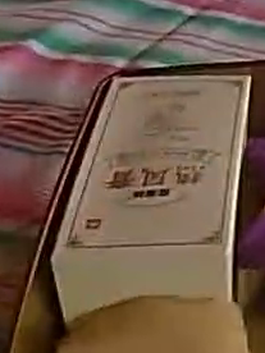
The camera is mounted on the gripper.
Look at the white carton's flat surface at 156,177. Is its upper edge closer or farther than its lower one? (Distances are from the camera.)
Farther.
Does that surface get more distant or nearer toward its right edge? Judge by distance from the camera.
Nearer.
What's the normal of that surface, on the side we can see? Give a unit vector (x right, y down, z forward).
x=-0.12, y=-0.80, z=-0.59
